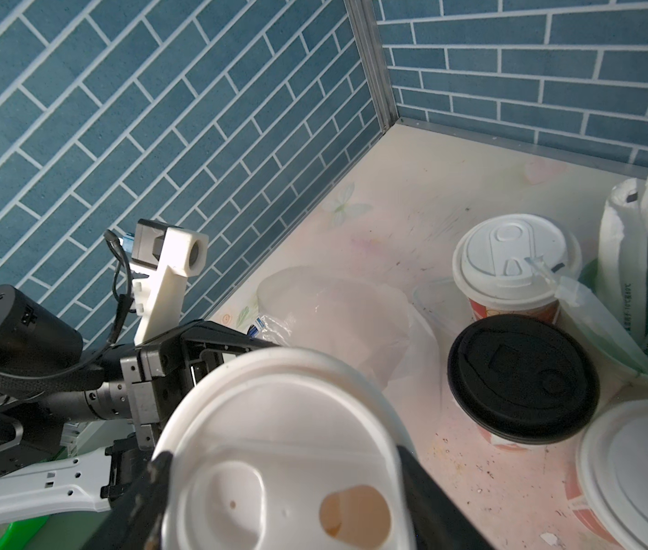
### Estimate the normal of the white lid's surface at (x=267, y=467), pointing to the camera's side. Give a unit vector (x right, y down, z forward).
(0.11, -0.43, -0.89)

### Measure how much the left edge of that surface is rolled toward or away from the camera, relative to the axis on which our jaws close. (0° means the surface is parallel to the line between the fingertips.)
2 degrees away

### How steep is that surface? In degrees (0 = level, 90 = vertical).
30 degrees

